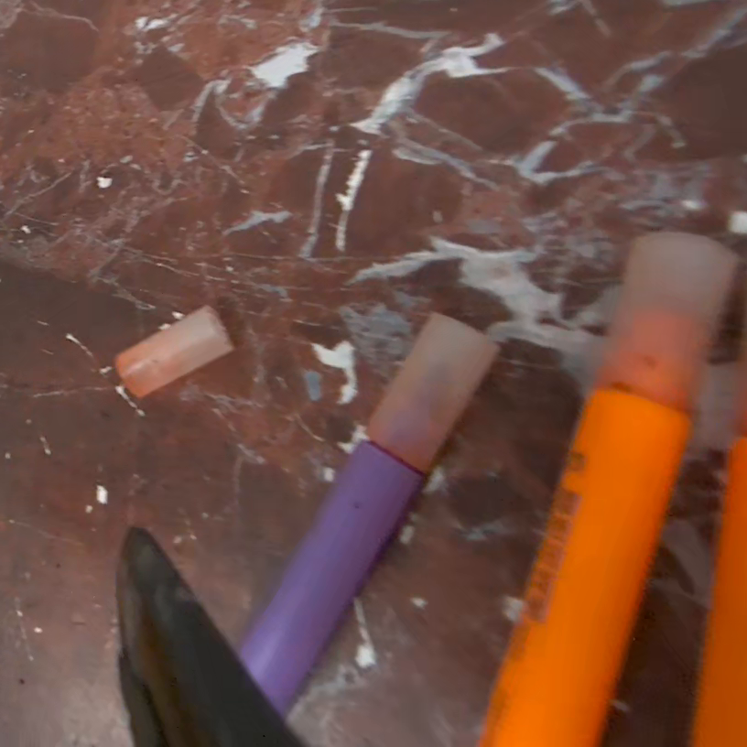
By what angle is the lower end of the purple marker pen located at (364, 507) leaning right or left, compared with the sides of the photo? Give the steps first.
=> Ends: lower (257, 691); upper (469, 327)
Result: 30° left.
